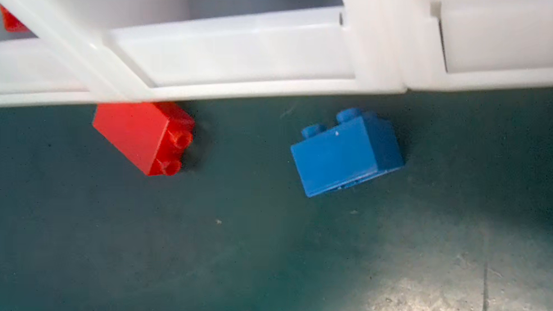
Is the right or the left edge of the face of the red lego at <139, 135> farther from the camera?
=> left
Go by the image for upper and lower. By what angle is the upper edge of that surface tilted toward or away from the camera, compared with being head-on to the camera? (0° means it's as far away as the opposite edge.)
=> 2° toward
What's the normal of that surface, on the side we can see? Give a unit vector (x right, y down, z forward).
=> [-0.57, 0.02, -0.82]
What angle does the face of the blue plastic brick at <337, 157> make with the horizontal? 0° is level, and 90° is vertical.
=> 1°
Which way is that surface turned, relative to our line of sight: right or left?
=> left
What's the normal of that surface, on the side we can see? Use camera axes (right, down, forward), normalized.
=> [-0.57, 0.01, -0.82]
